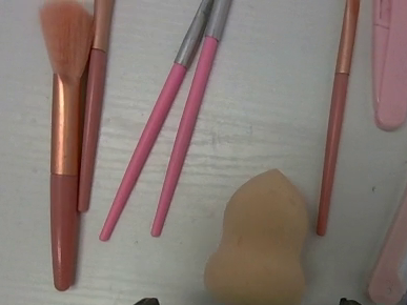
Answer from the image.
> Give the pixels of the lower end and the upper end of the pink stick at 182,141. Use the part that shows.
155,236 and 213,37
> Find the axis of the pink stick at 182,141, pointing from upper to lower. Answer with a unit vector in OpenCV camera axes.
(-0.30, 0.95, -0.04)
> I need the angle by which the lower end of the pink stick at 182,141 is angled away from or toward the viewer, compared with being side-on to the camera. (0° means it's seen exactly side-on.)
toward the viewer by 3°
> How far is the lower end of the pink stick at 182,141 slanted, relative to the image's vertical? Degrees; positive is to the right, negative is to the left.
-16
